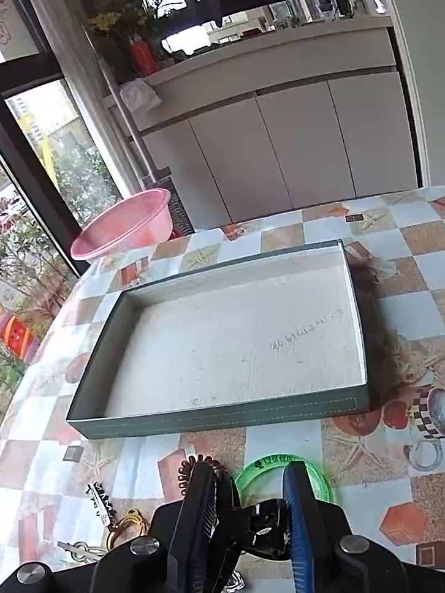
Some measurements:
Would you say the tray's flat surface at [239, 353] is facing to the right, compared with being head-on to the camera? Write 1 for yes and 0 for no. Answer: 0
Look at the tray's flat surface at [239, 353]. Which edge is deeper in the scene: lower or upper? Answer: upper
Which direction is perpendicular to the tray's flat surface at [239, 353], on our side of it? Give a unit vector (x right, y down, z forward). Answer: (-0.35, -0.75, -0.56)
